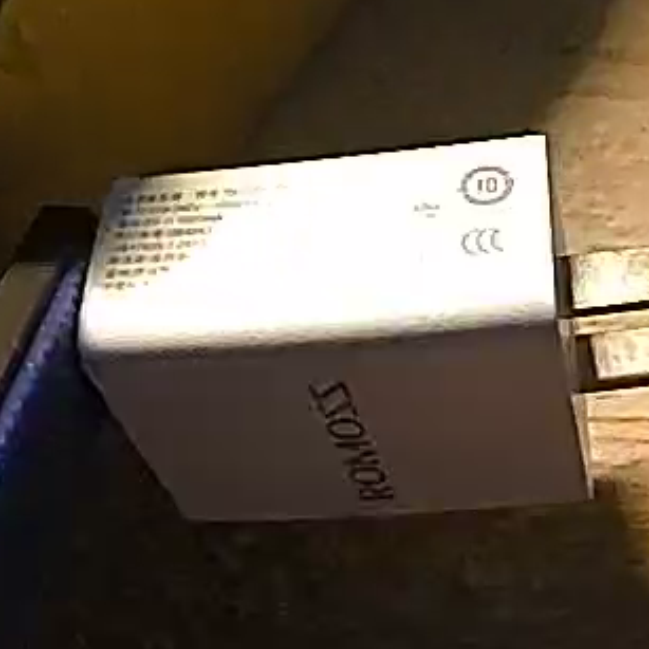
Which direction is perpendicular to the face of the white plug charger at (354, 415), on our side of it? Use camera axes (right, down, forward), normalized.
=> [-0.06, 0.80, -0.59]
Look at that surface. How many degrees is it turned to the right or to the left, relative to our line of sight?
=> left by 4 deg
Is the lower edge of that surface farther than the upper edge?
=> yes
